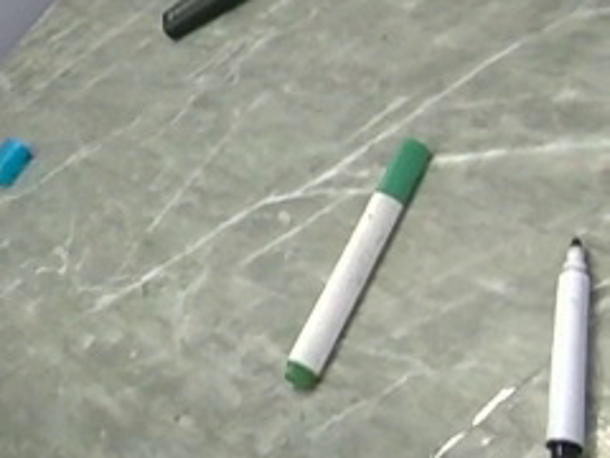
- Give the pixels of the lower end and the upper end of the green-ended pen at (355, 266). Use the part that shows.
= (293, 385) and (420, 141)
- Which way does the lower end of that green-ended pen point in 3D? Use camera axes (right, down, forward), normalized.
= x=-0.40, y=0.82, z=-0.40
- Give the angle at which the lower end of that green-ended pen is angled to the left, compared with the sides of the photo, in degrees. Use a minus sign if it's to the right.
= 28
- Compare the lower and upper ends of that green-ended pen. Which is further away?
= upper
